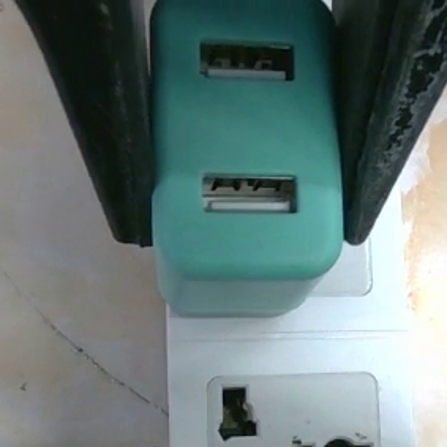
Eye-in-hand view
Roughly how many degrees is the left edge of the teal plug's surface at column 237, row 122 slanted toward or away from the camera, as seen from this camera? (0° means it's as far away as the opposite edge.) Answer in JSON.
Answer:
{"direction": "toward", "degrees": 3}
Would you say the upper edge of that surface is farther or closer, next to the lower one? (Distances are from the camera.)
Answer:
Farther
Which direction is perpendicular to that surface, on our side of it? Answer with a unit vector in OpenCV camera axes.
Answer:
x=0.02, y=-0.17, z=-0.98
